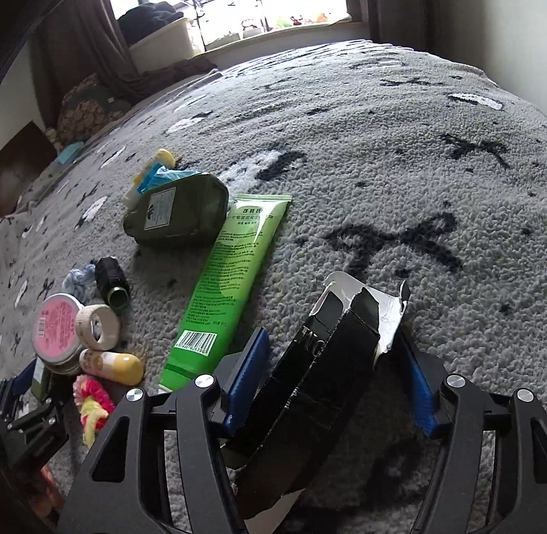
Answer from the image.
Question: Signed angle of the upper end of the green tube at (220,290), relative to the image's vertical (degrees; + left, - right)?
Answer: -25

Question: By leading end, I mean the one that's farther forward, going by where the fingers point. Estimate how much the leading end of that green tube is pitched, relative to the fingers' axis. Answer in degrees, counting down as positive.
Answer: -39

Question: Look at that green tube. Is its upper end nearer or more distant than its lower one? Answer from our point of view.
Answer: more distant

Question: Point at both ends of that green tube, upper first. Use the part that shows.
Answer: (274,187) and (178,397)

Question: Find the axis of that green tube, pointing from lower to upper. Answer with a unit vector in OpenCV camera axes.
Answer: (0.32, -0.79, 0.53)

